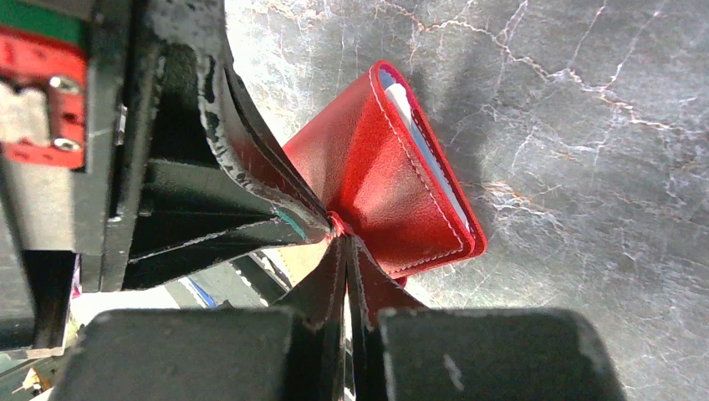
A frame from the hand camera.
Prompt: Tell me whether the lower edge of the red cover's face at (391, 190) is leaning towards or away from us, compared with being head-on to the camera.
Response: Away

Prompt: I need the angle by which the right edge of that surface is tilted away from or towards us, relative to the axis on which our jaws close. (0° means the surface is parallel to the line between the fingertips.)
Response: Towards by 36 deg

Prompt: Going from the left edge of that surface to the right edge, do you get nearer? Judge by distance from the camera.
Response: Yep

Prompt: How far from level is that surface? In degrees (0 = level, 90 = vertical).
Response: 3 deg

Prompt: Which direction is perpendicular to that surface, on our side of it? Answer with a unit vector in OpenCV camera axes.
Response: (-0.58, 0.32, -0.75)

